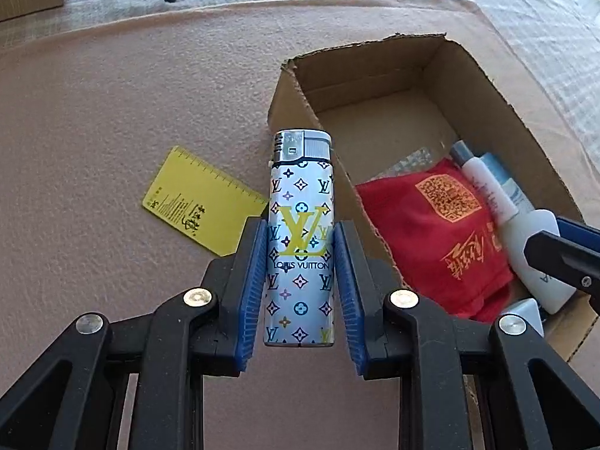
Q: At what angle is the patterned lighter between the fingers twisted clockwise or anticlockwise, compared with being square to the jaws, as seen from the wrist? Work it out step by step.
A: Ends: upper (301, 129); lower (297, 346)
Axis, lower to upper (right, down, forward): x=0.02, y=-0.97, z=0.24
Fingers: x=-0.01, y=-0.50, z=0.87
Result: 1 degree clockwise
